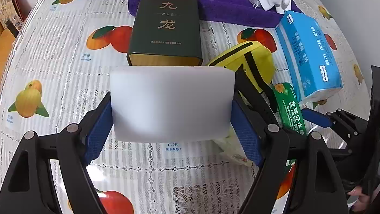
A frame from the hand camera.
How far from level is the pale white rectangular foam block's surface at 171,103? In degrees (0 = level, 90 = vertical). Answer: 35 deg
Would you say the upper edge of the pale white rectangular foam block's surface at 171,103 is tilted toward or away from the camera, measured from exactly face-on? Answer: Toward
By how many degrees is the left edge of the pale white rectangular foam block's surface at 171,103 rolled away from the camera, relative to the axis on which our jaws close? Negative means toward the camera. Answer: -3
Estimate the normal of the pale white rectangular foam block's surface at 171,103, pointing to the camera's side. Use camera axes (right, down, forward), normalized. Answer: x=0.17, y=0.34, z=-0.93
